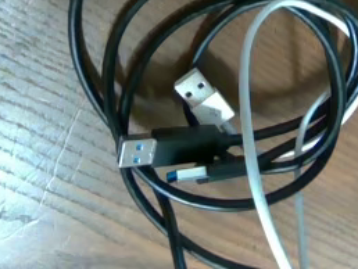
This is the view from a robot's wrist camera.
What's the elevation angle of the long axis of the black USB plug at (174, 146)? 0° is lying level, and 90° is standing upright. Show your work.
Ends: right (229, 141); left (117, 152)
Axis, left to right (right, down, forward): (0.94, -0.08, 0.34)
Up: (0.21, 0.57, -0.79)
Result: 7°.

